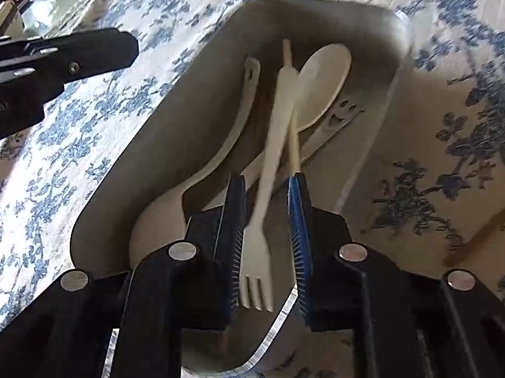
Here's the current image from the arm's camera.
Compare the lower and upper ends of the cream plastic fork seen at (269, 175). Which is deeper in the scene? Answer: Upper
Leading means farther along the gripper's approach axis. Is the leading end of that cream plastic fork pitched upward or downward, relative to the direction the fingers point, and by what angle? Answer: 39° up
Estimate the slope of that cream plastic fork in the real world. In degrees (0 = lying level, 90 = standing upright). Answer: 2°
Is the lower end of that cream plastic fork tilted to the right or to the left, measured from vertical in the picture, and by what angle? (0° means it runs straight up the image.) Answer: 11° left
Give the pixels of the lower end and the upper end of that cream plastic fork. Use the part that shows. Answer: (244, 307) and (294, 40)
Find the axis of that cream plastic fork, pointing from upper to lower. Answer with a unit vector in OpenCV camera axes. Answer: [-0.19, 0.92, -0.35]
